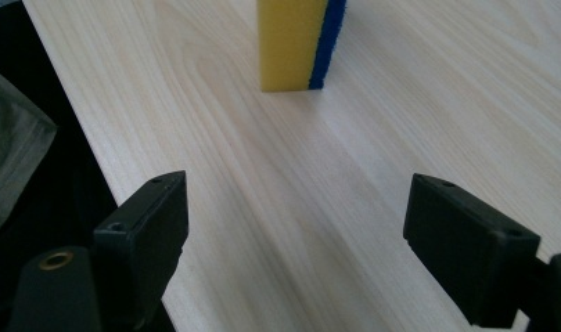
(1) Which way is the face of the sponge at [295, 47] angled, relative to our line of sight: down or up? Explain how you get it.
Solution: Normal (right, down, forward): x=0.05, y=0.94, z=-0.34
Result: down
